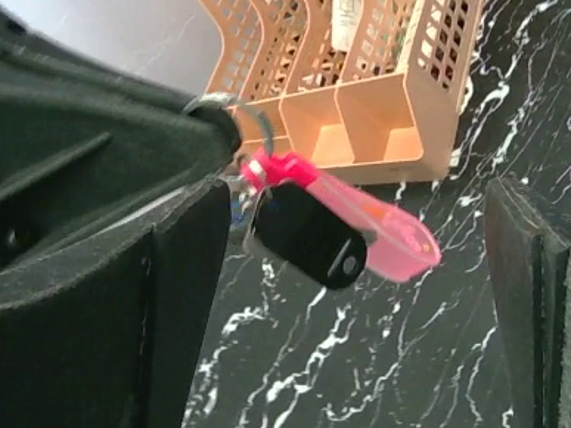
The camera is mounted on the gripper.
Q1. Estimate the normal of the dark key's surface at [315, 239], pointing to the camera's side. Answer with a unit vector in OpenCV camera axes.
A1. (0.37, 0.23, -0.90)

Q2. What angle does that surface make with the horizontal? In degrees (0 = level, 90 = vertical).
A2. 79 degrees

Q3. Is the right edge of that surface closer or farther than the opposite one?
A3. farther

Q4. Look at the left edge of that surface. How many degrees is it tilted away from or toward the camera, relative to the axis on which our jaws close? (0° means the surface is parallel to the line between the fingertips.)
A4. toward by 30 degrees

